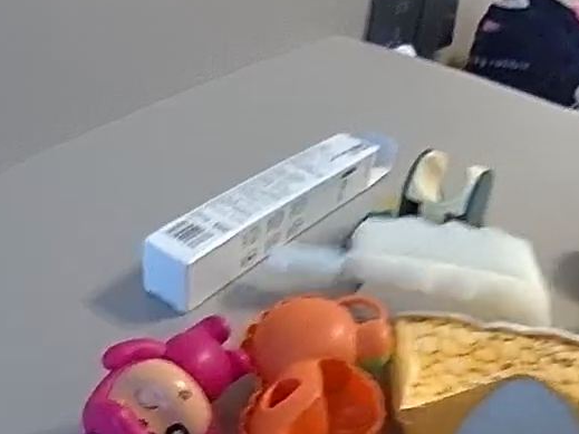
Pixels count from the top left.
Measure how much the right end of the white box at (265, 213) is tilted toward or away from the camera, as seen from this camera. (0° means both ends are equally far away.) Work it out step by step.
Ends: right (392, 141); left (143, 291)
Axis, left to right (right, down, forward): x=0.62, y=-0.38, z=0.68
Result: Away from the camera by 44°.

